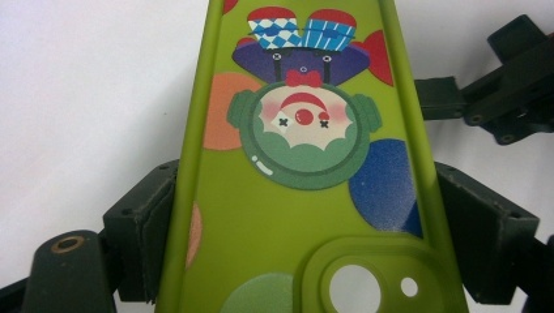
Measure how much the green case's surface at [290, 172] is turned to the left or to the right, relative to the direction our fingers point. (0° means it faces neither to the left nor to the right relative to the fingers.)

right by 2 deg

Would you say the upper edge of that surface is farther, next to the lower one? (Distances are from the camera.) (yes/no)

yes

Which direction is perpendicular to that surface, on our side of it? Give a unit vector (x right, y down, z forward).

(0.03, -0.36, -0.93)

